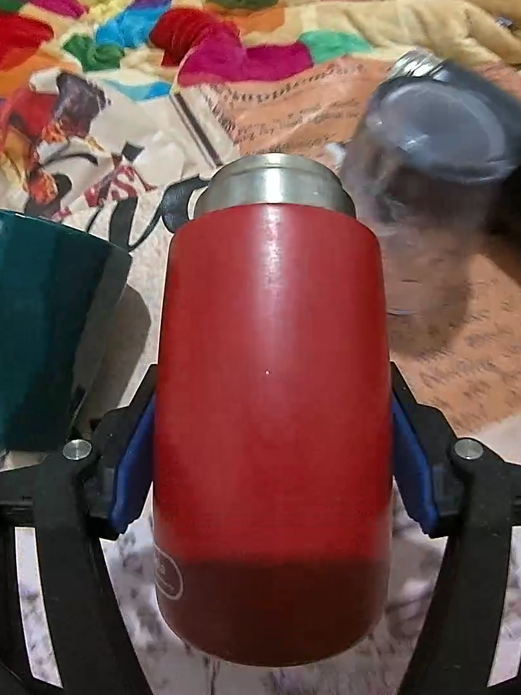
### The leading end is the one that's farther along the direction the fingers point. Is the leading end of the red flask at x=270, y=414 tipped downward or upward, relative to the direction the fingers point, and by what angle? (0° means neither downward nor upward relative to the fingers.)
Upward by 53°.

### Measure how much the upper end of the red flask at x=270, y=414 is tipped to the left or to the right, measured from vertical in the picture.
To the right by 1°.

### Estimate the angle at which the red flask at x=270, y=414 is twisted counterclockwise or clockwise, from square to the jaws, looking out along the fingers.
Clockwise by 1°.

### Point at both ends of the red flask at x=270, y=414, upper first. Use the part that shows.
x=275, y=155 and x=265, y=666

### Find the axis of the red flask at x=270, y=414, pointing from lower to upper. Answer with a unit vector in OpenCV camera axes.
x=0.03, y=-0.98, z=0.18

